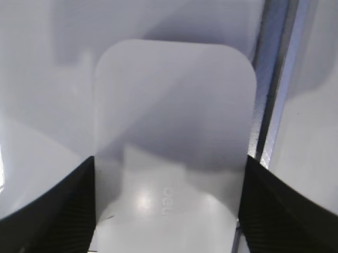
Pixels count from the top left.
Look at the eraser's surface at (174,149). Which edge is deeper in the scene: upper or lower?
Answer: the lower edge
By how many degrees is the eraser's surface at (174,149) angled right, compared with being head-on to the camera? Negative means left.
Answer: 3
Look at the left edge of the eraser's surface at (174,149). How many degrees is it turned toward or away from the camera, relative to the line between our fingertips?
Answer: 1° toward the camera
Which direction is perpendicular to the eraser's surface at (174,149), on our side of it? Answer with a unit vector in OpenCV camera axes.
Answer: (0.03, 0.25, -0.97)
